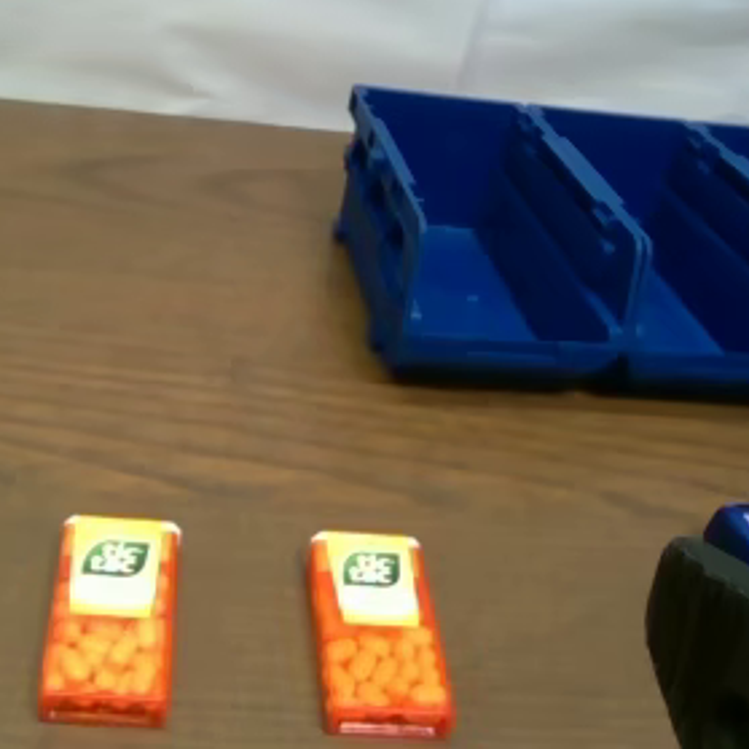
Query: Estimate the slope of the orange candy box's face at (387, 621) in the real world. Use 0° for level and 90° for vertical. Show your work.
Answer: Normal (right, down, forward): [0.18, -0.73, -0.65]
Up: [0.22, -0.76, -0.61]
Result: 4 degrees.
